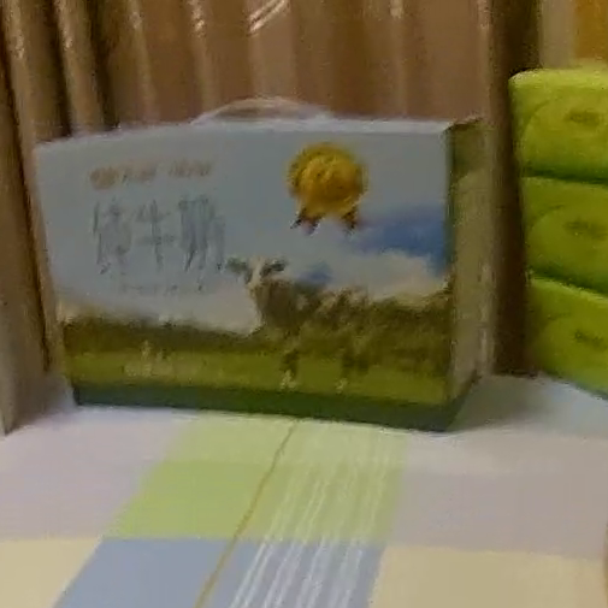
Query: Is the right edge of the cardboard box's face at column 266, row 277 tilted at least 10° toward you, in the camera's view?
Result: Yes
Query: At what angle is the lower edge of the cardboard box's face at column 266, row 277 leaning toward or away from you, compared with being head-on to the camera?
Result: Away from me by 12°
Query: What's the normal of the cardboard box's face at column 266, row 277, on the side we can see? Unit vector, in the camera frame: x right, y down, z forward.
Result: x=-0.31, y=0.22, z=-0.93
